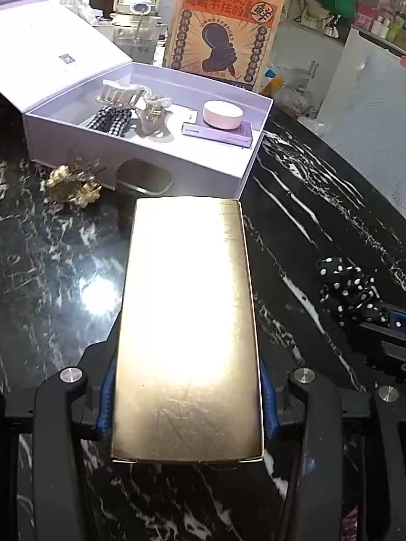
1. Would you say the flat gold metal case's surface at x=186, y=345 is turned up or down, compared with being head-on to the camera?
Up
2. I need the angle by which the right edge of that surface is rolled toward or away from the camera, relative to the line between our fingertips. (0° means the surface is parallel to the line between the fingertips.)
0°
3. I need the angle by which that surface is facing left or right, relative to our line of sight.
Right by 1°
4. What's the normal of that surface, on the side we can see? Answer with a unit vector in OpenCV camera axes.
x=0.07, y=-0.50, z=-0.87
